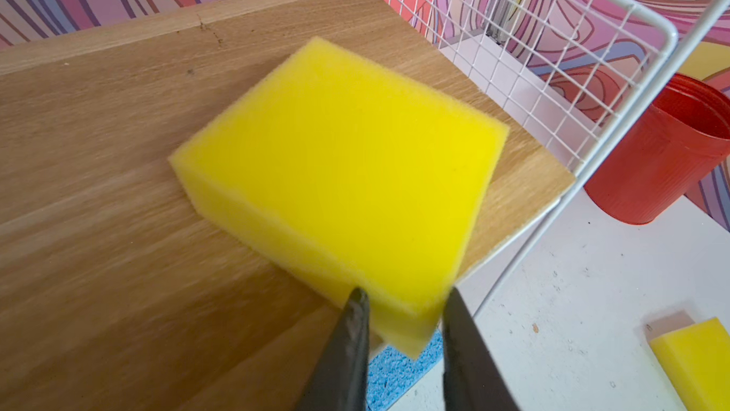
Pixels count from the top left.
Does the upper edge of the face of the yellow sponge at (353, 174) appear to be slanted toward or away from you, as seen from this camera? Away
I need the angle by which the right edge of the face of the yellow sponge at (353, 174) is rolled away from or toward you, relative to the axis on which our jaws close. Away by 5 degrees
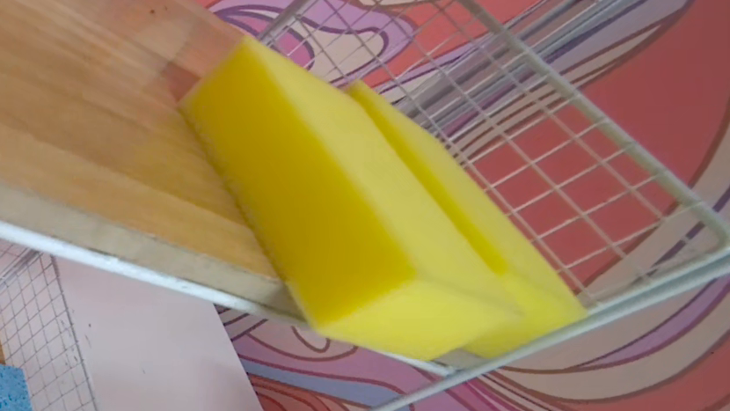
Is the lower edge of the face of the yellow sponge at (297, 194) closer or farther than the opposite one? Closer
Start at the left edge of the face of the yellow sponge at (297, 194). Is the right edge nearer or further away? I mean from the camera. Nearer
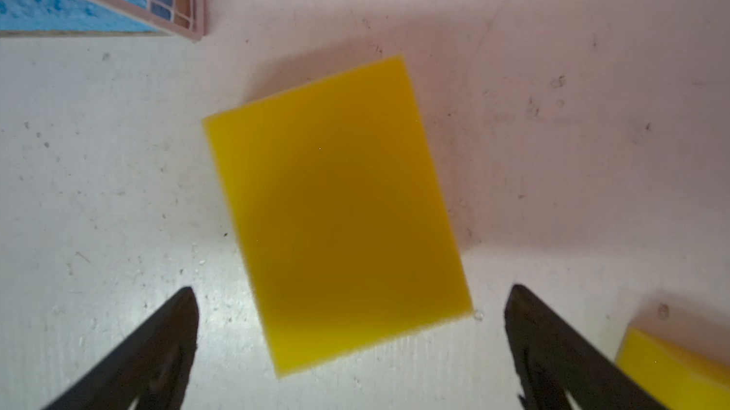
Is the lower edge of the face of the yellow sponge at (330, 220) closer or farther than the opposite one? Farther
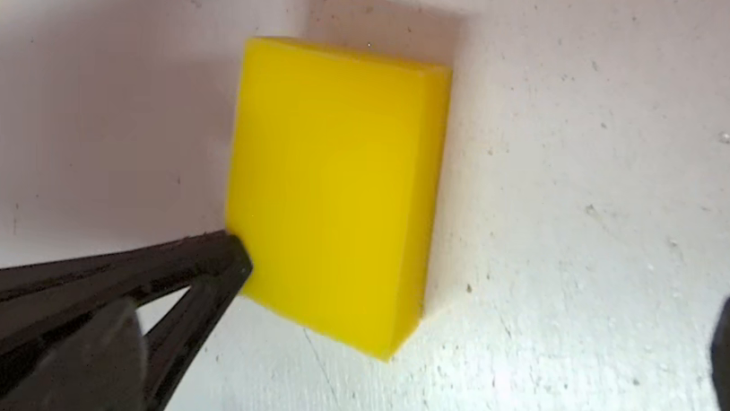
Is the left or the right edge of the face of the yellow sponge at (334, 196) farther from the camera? Left
